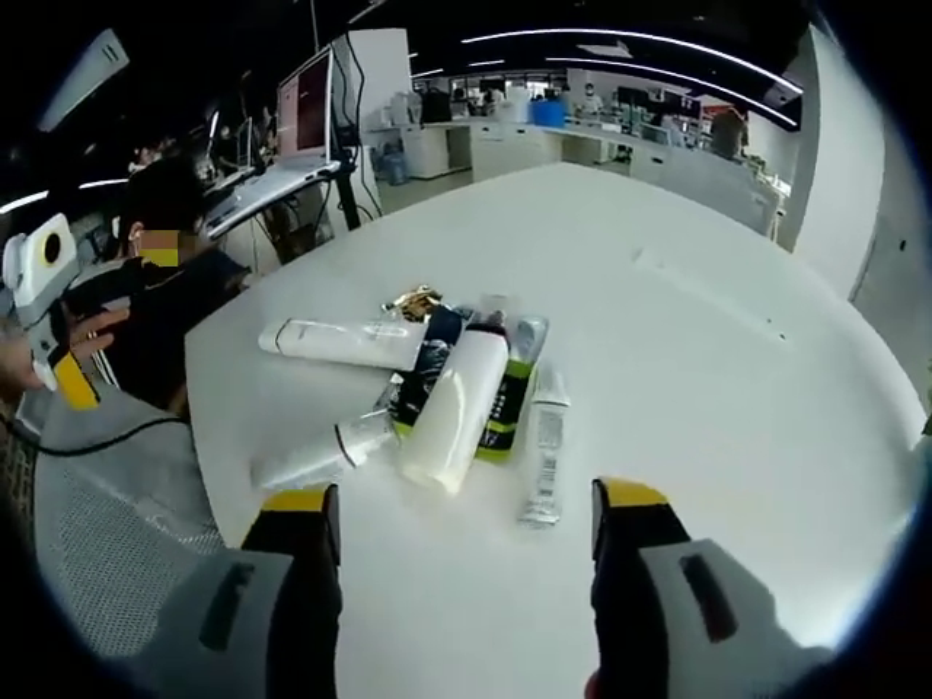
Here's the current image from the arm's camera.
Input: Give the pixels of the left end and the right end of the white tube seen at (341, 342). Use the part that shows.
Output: (259, 336) and (424, 347)
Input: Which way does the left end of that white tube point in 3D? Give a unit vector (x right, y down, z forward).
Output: x=-1.00, y=-0.06, z=0.03
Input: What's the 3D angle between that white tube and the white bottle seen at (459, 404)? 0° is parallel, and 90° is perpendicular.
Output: 77 degrees
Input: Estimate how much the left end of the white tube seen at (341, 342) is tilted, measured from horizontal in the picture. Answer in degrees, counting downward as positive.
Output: -4
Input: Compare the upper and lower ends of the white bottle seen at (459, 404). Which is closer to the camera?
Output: Lower
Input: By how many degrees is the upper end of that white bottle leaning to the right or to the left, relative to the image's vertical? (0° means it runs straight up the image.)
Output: Right by 20 degrees
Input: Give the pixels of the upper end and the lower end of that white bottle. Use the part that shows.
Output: (489, 321) and (428, 486)
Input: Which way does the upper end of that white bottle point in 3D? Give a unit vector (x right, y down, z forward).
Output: x=0.29, y=-0.73, z=0.62
